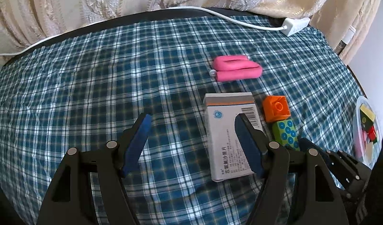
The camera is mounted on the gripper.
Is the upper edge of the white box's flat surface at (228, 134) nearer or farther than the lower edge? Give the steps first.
Normal (right, down, forward): x=0.09, y=-0.42, z=-0.90
Result: farther

